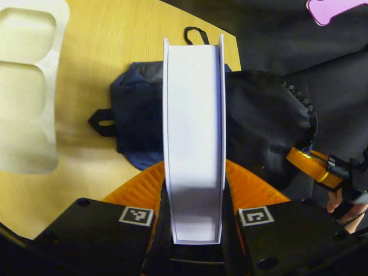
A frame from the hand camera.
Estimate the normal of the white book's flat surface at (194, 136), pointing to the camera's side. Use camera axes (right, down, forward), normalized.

[-0.07, 0.16, -0.98]

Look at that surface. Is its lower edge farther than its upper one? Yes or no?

Yes.

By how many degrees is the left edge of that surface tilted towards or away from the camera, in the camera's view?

1 deg away.

